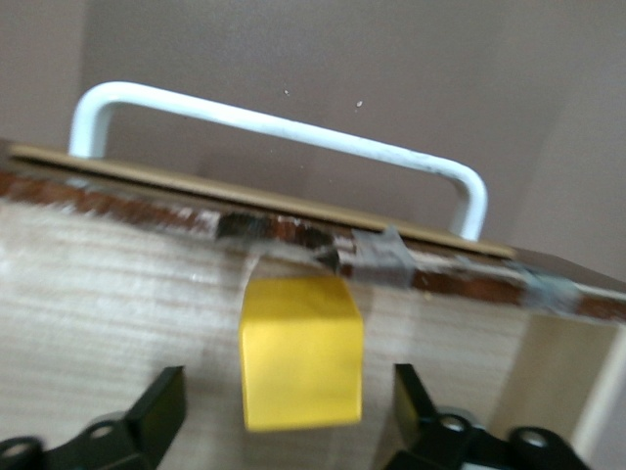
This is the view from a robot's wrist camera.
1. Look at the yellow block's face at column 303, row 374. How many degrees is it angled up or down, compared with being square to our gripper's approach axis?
6° down
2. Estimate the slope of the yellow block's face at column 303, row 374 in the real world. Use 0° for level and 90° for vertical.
5°
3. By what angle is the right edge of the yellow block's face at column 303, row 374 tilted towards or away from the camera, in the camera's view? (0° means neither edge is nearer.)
5° away from the camera
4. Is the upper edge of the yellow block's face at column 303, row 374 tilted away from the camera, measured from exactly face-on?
no
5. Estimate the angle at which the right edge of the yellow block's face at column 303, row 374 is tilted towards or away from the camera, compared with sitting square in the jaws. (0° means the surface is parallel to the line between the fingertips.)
5° away from the camera
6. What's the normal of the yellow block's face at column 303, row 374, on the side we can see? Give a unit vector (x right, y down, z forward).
(0.09, 0.21, -0.97)
